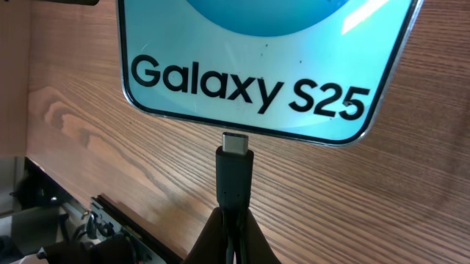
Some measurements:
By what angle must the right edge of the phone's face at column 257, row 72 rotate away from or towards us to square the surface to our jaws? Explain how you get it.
Normal (right, down, forward): x=-0.15, y=0.34, z=-0.93
Line between the fingertips: x=1.00, y=0.01, z=0.00
Result: Turn it away from us by 9 degrees
